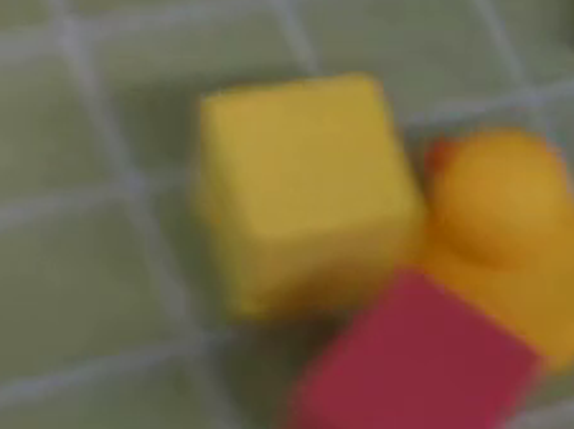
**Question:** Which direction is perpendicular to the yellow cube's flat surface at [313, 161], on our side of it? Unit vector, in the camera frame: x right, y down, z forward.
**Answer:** x=0.09, y=-0.53, z=-0.84

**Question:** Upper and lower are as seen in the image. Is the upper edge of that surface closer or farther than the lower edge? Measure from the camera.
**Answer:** farther

